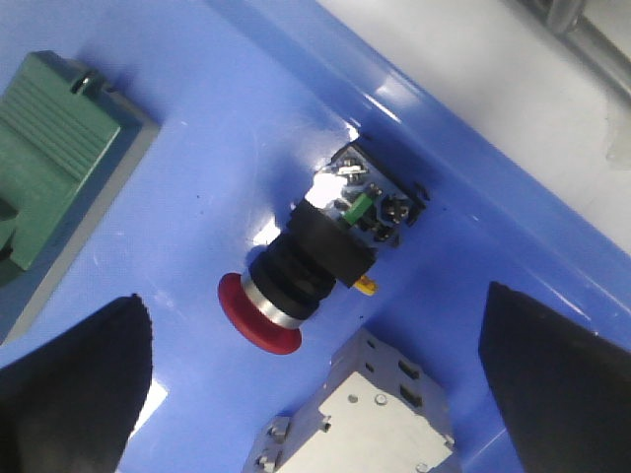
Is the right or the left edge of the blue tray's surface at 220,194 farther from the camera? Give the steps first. Normal (right, down, forward): (-0.17, 0.22, -0.96)
Result: the left edge
